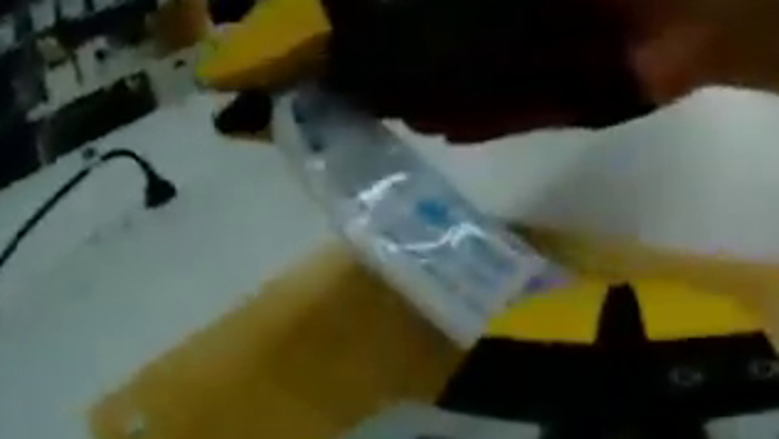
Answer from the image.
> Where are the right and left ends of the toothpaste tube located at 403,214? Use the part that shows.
530,322 and 288,93
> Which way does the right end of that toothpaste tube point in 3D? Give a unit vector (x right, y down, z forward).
x=0.70, y=0.66, z=-0.26
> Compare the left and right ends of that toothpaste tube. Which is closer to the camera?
the right end
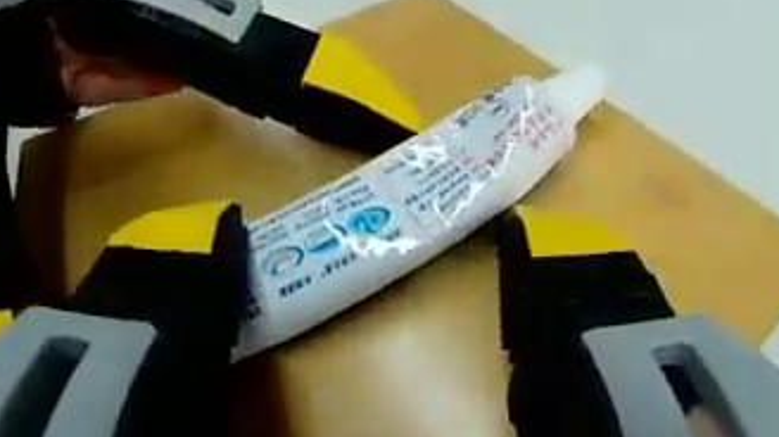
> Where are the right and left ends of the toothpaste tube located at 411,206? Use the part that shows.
596,67 and 211,319
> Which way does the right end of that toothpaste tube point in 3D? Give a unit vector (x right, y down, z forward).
x=0.82, y=-0.55, z=0.16
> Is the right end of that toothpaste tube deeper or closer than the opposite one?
deeper
